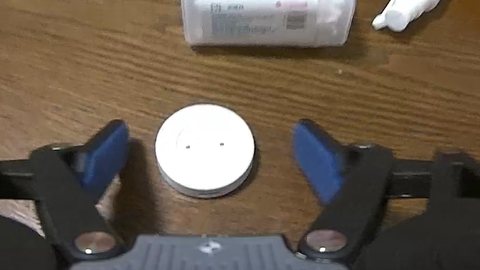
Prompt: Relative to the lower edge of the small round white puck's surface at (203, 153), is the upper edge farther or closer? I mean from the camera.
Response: Farther

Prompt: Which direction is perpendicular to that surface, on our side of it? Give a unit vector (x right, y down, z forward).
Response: [0.09, -0.51, -0.86]

